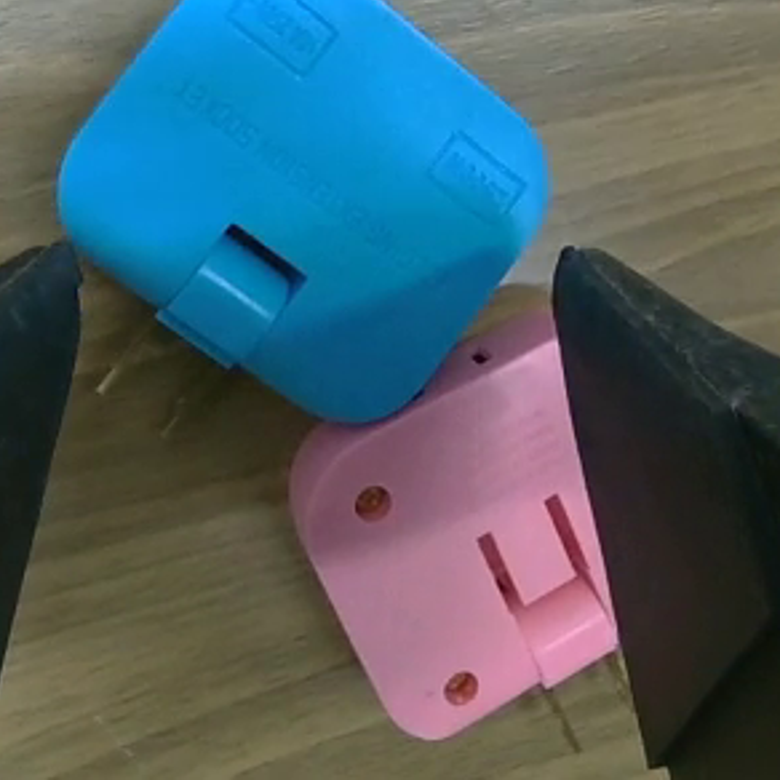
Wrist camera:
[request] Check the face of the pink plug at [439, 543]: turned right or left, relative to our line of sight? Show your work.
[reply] Normal (right, down, forward): (0.26, 0.31, -0.92)
Result: Right
